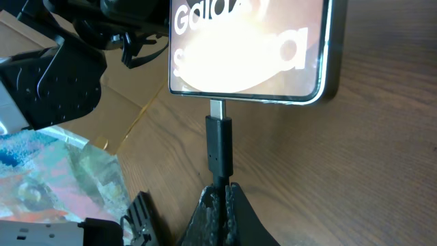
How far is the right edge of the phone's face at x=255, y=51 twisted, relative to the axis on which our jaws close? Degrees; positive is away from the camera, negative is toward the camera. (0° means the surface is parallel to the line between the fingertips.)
-47
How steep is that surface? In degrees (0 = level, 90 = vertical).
32 degrees.
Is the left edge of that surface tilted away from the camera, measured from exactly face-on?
Yes.
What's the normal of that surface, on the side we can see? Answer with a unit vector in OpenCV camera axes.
(-0.73, 0.05, -0.68)
